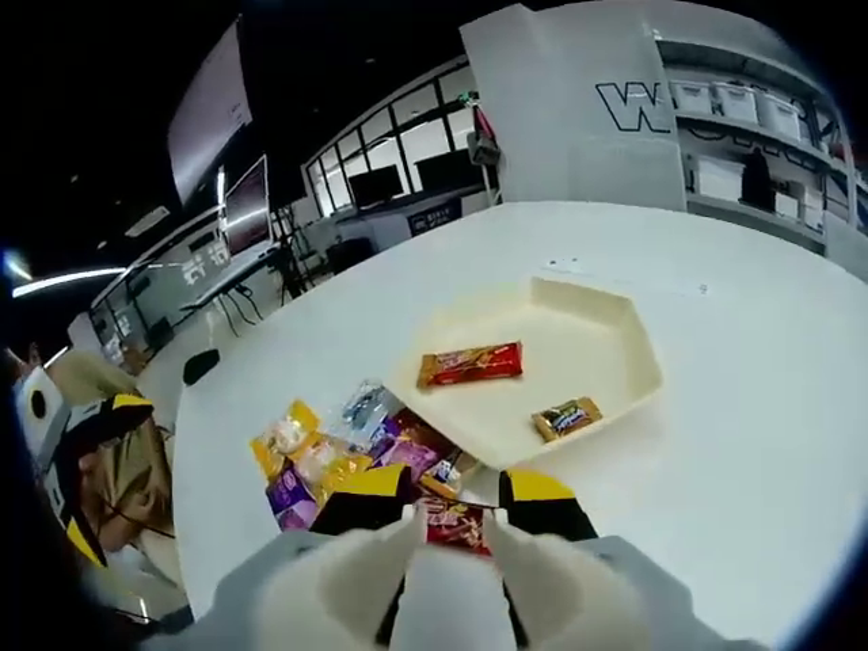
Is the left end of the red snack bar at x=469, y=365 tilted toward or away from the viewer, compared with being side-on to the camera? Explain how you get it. Ends: left x=416, y=374; right x=523, y=356
Axis, right to left (right, down, forward): (-0.95, 0.18, 0.24)
Result: Away.
